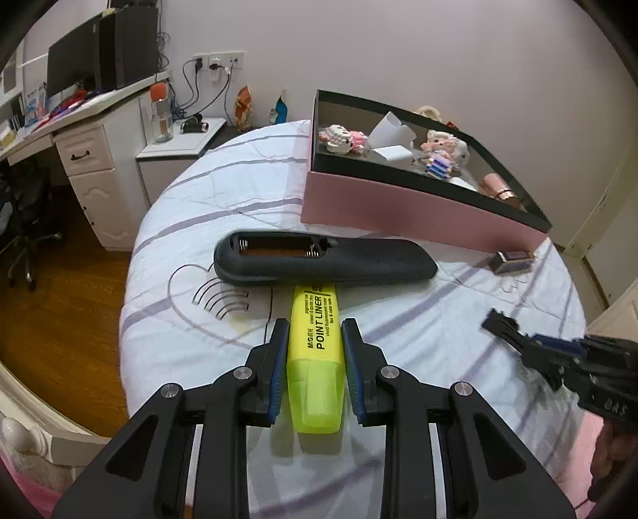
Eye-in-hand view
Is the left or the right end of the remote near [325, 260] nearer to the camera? Left.
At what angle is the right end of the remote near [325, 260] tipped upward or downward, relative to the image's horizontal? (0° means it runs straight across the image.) 4° down.
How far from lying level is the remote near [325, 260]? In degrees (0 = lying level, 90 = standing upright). 5°.
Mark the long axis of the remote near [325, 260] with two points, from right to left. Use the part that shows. [437, 267] and [213, 253]
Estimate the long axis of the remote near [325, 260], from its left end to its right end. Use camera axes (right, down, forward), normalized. (0.96, 0.06, 0.29)
